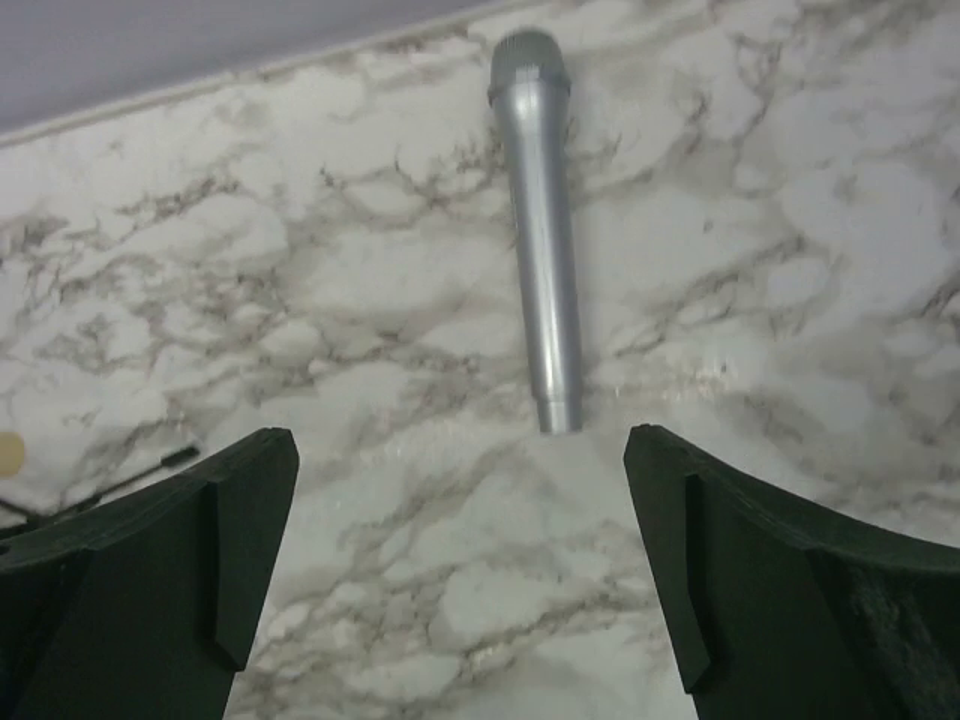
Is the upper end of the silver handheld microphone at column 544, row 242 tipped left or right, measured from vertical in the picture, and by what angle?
5 deg left
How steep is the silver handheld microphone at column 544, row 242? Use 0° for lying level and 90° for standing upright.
4 deg
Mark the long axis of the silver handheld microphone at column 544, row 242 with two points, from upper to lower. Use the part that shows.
column 526, row 30 and column 560, row 432
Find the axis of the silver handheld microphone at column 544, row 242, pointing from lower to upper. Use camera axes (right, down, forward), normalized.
[-0.08, -1.00, 0.03]
